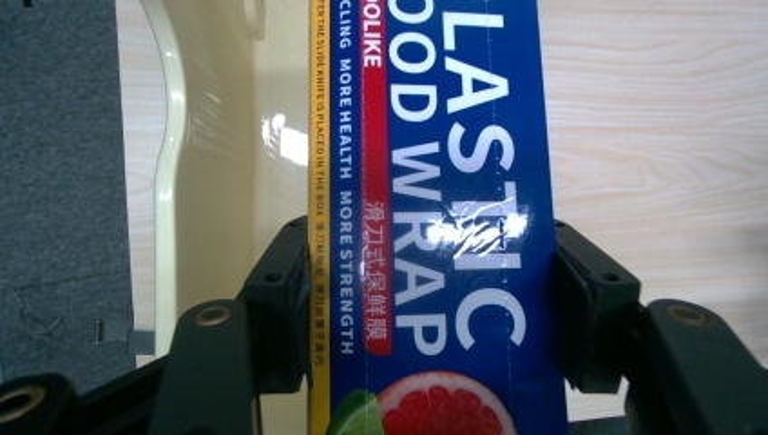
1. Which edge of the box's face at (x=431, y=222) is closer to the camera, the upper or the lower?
the lower edge
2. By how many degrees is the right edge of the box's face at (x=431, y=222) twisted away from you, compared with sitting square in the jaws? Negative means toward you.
3
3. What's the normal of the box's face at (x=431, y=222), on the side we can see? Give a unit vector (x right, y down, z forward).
(0.05, -0.15, -0.99)
